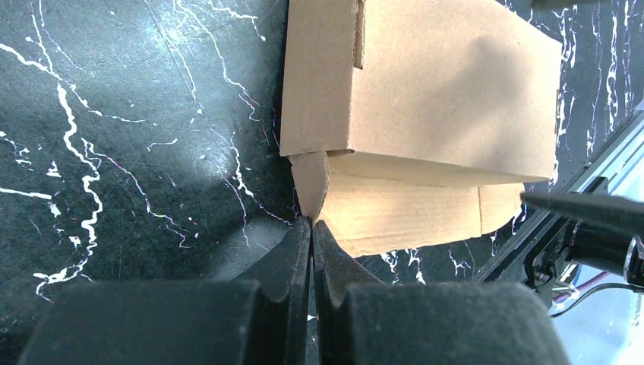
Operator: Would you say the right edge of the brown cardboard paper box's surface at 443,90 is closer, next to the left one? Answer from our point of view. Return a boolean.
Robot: false
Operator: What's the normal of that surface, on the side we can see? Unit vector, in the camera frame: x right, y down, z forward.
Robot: (0.57, 0.04, -0.82)
